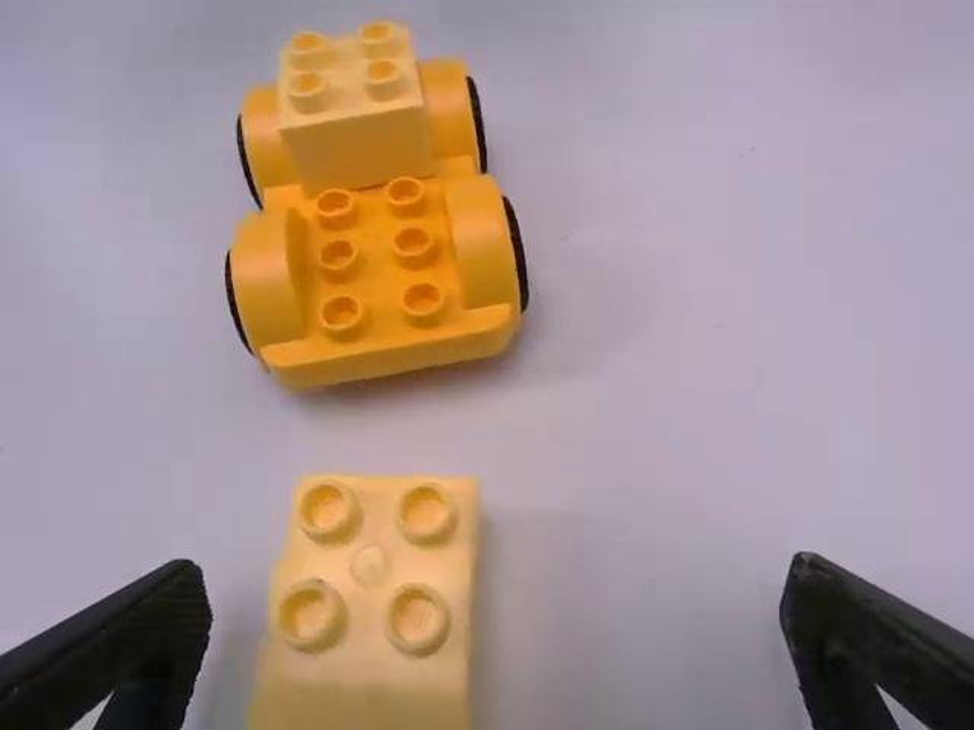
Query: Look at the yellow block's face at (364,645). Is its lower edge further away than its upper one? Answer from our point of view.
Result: No.
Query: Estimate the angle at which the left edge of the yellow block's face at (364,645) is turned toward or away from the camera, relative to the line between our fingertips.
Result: 3° away.
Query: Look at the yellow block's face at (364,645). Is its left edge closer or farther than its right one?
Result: Farther.
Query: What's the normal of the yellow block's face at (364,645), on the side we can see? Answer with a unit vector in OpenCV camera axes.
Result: (-0.07, -0.60, -0.80)
